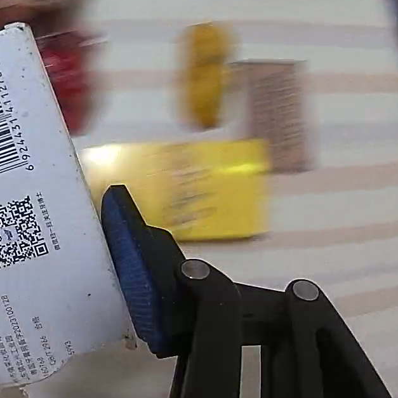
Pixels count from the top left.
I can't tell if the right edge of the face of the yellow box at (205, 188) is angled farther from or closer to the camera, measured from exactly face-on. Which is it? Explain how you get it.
Normal (right, down, forward): (0.17, -0.08, -0.98)
Result: Farther.
